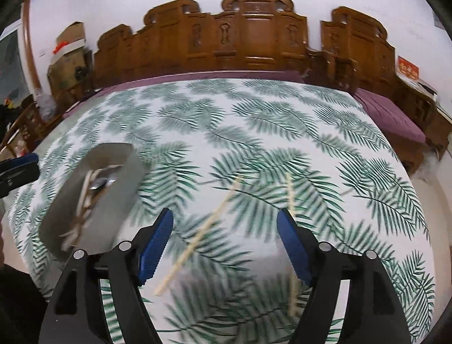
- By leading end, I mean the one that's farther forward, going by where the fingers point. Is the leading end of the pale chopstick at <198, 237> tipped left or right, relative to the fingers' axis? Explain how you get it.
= Ends: upper <241, 177>; lower <155, 294>
Axis, lower to upper (right, down, forward): (0.51, -0.65, 0.57)
Fingers: (-0.01, -0.28, 0.96)
Result: right
